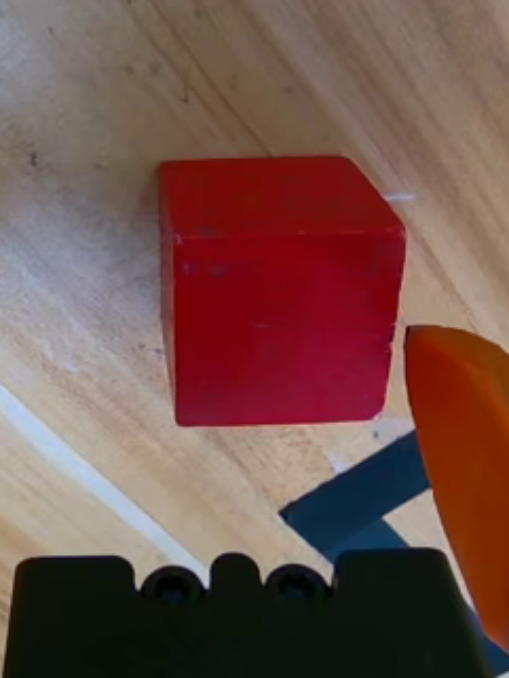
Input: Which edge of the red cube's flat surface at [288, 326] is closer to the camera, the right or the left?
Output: the left edge
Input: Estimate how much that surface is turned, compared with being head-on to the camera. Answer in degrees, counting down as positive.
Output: 30
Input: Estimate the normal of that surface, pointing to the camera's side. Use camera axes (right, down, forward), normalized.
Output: (0.15, 0.50, -0.85)
